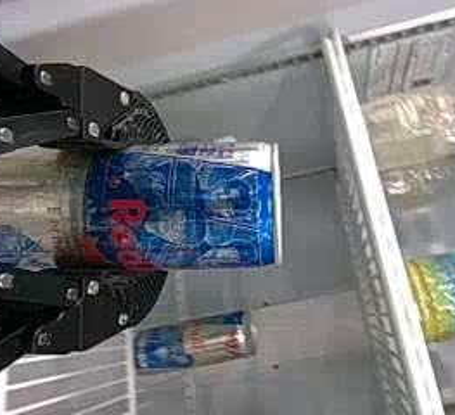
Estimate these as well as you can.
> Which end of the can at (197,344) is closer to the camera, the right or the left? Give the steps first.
Ends: right (255,334); left (135,354)
Axis, left to right (right, down, forward): (0.95, -0.19, -0.25)
Result: the right end
